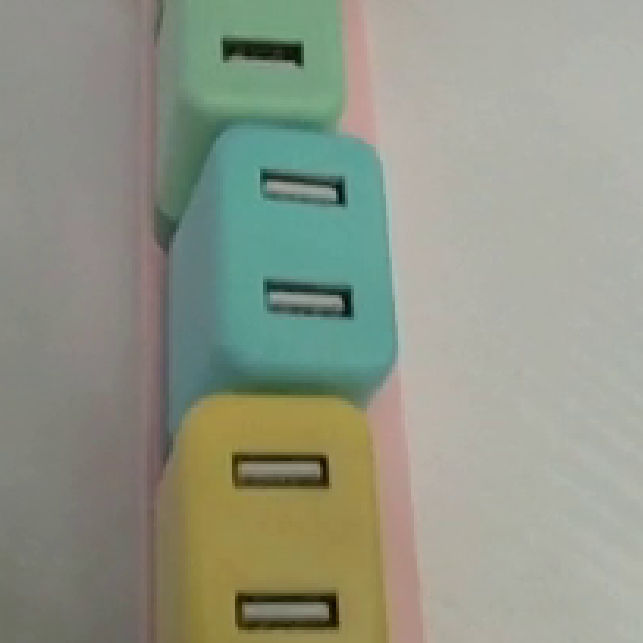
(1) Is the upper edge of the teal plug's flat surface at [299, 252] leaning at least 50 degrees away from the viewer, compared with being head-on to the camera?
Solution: no
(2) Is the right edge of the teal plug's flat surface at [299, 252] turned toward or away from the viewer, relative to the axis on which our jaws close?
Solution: away
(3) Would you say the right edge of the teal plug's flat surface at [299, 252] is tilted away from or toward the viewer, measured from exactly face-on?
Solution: away
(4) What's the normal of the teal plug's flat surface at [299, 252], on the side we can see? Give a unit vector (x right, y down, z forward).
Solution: (0.22, -0.44, -0.87)
